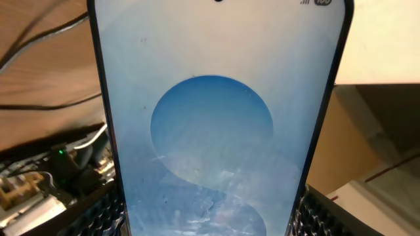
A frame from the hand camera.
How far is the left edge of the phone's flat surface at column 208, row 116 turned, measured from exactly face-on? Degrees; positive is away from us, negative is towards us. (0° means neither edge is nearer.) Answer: 3
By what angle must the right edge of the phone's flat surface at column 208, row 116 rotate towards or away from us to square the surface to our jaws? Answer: Turn it away from us by 2°.
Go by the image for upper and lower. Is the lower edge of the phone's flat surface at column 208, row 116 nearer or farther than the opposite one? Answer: Farther.
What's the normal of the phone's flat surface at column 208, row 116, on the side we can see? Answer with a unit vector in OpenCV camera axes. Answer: x=-0.04, y=0.38, z=-0.93
